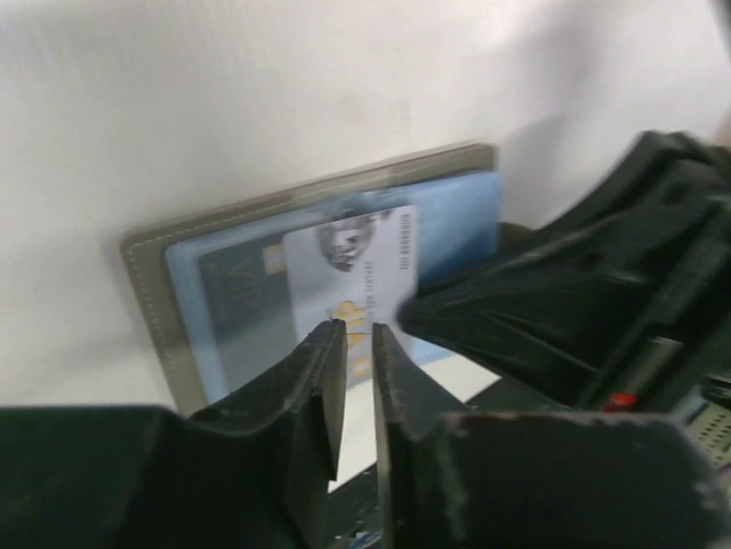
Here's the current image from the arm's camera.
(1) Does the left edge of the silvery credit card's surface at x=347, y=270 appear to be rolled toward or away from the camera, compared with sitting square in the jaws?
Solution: toward the camera
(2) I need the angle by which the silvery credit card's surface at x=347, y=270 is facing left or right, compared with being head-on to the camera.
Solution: 25° right
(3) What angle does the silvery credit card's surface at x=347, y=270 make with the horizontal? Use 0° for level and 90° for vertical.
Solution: 8°
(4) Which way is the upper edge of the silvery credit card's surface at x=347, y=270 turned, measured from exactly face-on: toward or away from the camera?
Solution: toward the camera
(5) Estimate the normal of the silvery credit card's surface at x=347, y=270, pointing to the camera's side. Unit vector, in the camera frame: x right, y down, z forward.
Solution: (0.42, 0.46, -0.79)
